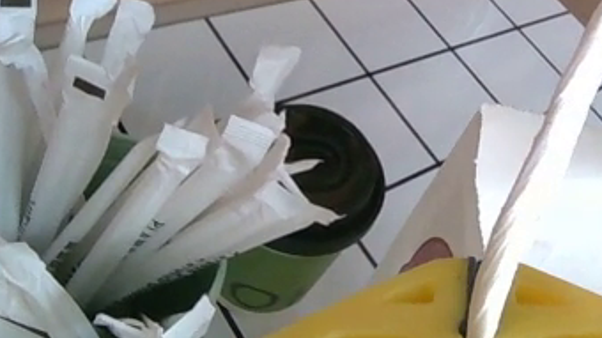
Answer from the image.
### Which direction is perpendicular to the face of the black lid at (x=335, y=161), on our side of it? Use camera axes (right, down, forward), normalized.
x=0.33, y=-0.52, z=-0.79

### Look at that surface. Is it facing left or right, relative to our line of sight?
Right.

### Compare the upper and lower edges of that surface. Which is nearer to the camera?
Lower.

